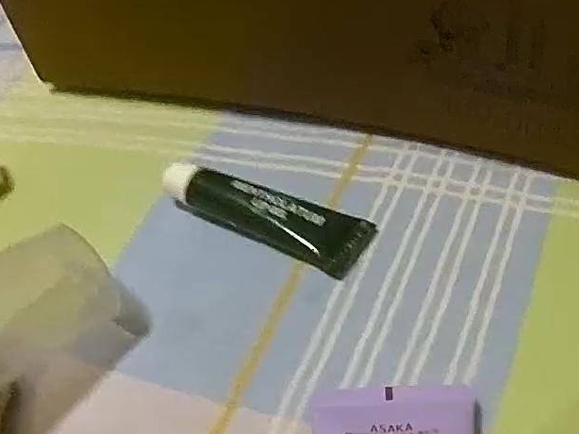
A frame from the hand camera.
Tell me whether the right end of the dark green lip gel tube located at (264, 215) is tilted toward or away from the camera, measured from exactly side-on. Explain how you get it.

Ends: right (364, 258); left (164, 173)
Axis, left to right (right, down, forward): x=0.83, y=0.36, z=-0.43
Result: Toward the camera.

